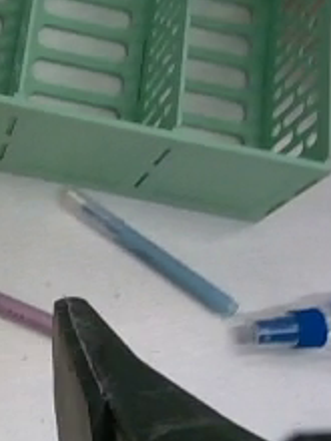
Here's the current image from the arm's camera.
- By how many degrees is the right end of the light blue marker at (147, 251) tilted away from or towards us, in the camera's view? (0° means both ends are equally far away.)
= Away from us by 5°.
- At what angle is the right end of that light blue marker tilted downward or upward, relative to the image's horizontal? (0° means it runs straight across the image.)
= Downward by 35°.
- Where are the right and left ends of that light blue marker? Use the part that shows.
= (234, 313) and (63, 191)
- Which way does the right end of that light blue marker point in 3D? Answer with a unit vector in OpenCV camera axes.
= (0.81, 0.58, 0.09)
